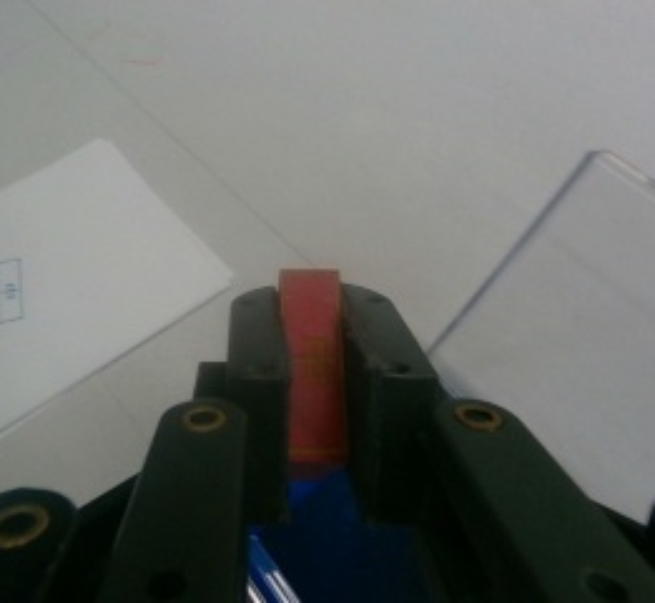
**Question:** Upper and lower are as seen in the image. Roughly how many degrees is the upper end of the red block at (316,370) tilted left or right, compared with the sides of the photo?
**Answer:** 2 degrees left

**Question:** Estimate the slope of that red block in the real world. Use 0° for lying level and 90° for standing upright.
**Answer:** 0 degrees

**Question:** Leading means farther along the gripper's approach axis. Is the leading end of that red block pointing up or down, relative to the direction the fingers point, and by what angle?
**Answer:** 42 degrees up

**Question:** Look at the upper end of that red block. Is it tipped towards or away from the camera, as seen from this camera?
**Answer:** away

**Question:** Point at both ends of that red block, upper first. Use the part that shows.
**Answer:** (313,268) and (320,475)

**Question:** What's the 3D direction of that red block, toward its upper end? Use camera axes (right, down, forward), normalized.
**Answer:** x=-0.04, y=-0.87, z=0.50

